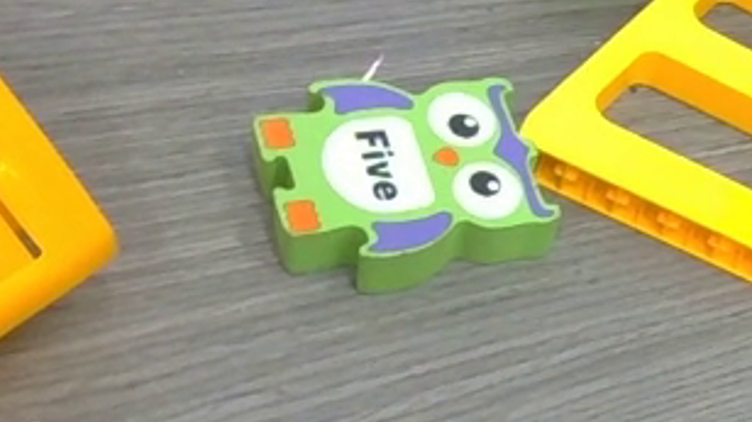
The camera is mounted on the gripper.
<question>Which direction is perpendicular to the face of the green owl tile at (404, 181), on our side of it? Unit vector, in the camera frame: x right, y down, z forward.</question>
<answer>x=0.06, y=-0.57, z=-0.82</answer>
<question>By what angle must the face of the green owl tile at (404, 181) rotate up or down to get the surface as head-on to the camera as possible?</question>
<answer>Turn it 36 degrees down.</answer>
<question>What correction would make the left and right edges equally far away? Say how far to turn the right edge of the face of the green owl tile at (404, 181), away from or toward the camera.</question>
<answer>Turn it 6 degrees toward the camera.</answer>
